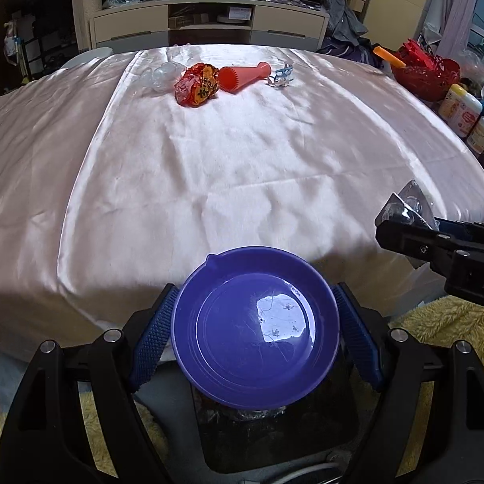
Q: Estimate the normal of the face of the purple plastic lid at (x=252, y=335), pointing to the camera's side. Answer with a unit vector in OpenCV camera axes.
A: (-0.04, -0.58, -0.81)
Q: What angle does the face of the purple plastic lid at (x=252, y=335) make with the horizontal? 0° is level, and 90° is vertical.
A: 9 deg
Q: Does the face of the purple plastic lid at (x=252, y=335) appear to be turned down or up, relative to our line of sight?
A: Up
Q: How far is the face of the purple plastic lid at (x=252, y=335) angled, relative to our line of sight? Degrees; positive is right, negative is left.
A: 0
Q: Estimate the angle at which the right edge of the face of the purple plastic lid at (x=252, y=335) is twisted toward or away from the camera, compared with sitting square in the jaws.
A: 0 deg
